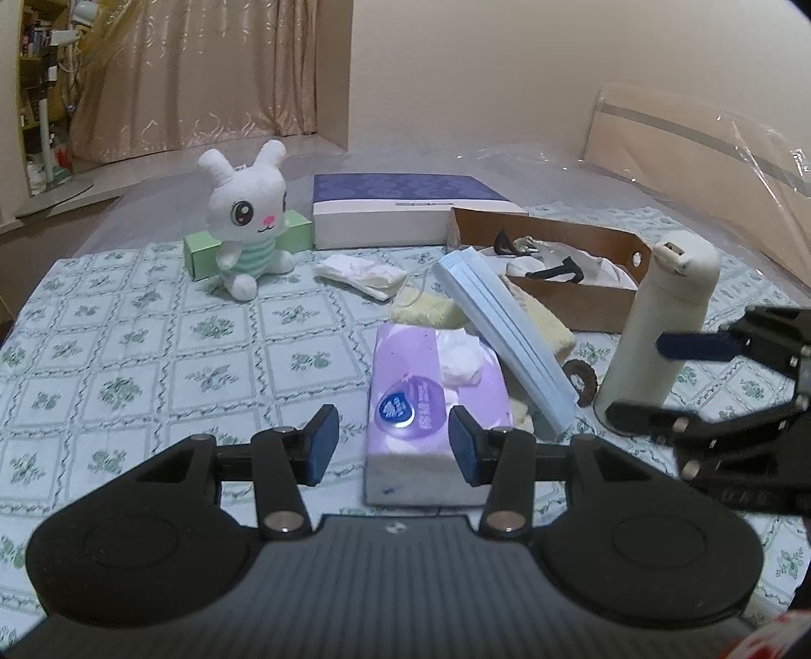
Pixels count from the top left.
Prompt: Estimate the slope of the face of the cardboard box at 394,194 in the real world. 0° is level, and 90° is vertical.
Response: 1 deg

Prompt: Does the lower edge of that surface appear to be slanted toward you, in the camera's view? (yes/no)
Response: yes

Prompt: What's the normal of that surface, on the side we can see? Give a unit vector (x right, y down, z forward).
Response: [0.07, -0.80, -0.59]

